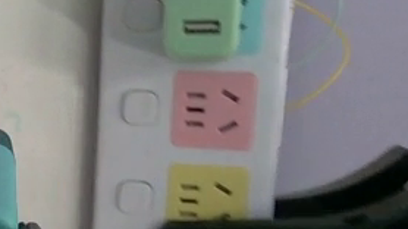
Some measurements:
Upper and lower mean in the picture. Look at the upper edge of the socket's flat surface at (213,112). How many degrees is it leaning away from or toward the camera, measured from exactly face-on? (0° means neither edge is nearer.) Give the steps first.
Normal (right, down, forward): x=-0.04, y=0.13, z=-0.99
Result: 7° toward
